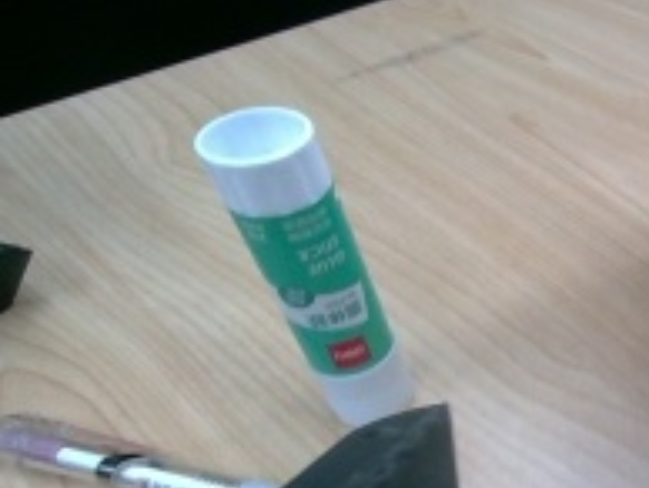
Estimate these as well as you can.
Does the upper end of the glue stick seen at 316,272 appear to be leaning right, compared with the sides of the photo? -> No
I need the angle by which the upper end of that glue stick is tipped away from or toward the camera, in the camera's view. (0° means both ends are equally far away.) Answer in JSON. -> {"direction": "toward", "degrees": 37}
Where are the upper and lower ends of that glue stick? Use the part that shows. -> 234,111 and 387,414
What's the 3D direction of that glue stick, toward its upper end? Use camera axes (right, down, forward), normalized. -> (-0.31, -0.77, -0.56)
